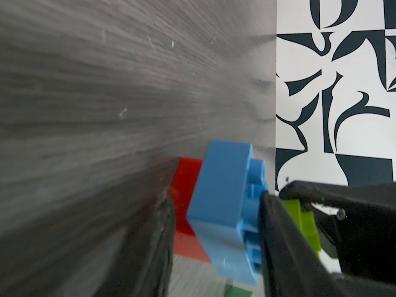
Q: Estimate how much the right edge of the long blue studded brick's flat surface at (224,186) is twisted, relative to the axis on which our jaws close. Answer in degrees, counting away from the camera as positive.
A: -6
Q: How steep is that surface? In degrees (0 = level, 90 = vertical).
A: 82 degrees.
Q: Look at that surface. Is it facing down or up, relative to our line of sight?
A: Up.
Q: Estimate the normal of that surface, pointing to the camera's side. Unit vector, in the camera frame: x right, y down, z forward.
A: (-0.16, -0.44, -0.88)
